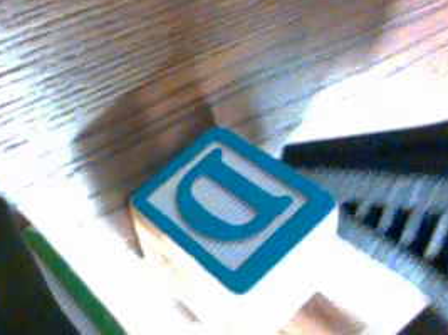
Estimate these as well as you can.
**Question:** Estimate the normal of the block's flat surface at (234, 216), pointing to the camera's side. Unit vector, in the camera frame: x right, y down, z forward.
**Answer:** x=0.00, y=-0.54, z=-0.84

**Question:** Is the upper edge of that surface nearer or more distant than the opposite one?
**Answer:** more distant

